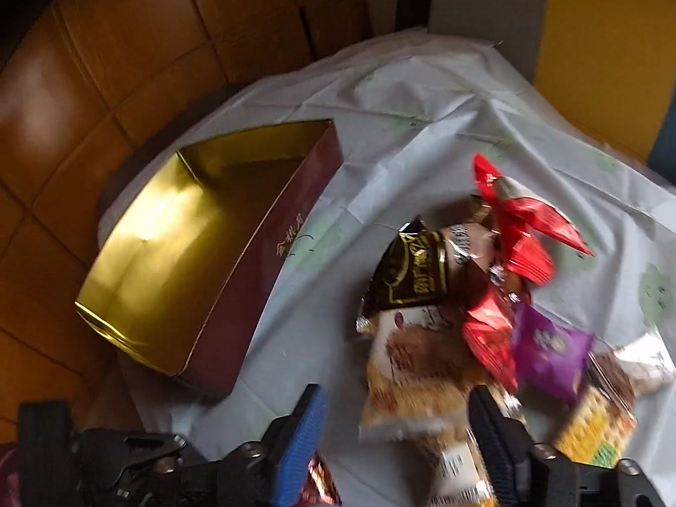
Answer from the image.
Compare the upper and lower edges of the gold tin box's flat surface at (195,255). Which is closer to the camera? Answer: lower
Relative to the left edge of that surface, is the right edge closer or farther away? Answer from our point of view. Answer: closer
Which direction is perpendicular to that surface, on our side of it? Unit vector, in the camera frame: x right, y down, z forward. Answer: (-0.28, -0.58, -0.76)
